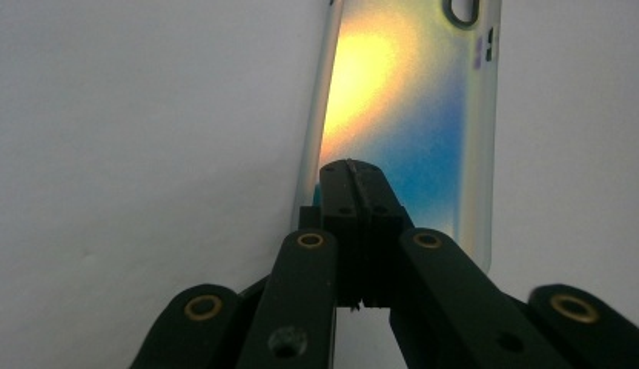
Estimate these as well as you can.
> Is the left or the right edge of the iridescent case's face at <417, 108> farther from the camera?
right
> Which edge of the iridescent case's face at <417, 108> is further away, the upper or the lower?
upper
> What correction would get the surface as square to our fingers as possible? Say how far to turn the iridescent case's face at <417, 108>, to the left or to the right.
turn it 21 degrees left
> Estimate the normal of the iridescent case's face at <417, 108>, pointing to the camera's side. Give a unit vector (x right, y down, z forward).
[0.34, -0.18, -0.92]
